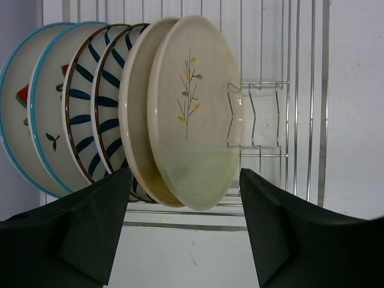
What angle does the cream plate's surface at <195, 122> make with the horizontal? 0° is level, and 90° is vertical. 58 deg
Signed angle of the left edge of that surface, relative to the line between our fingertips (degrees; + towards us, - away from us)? 53
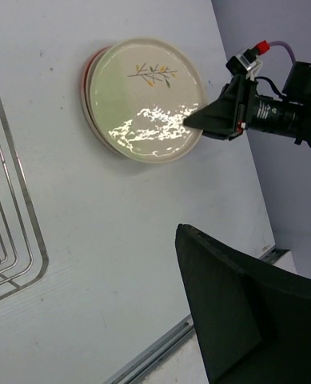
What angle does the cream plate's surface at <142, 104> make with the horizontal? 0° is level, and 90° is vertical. 16 deg
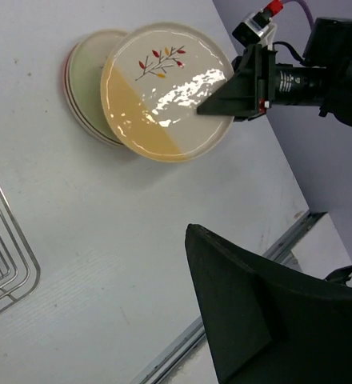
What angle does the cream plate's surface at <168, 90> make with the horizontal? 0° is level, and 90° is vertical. 24 deg
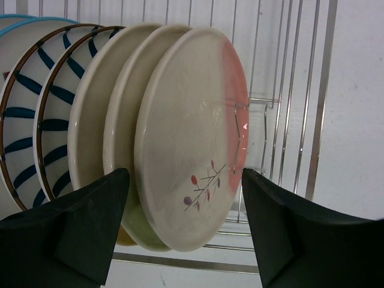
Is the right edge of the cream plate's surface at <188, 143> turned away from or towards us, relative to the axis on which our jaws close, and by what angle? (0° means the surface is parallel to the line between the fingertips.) 57 deg away
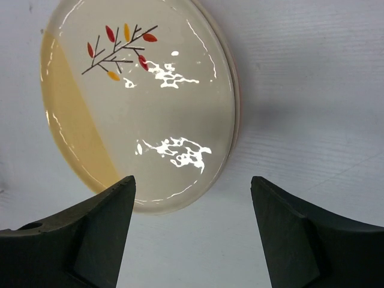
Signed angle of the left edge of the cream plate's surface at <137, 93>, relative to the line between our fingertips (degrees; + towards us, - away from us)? -25
